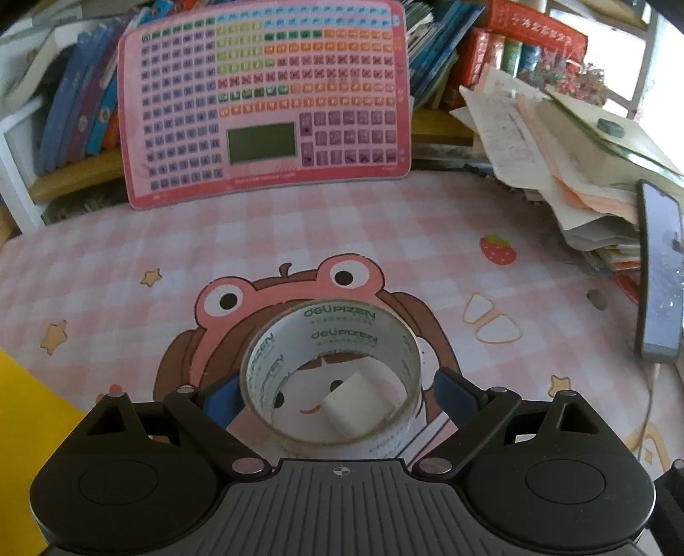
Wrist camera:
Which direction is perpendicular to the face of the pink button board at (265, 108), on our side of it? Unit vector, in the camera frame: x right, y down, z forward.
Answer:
(0.18, 0.40, -0.90)
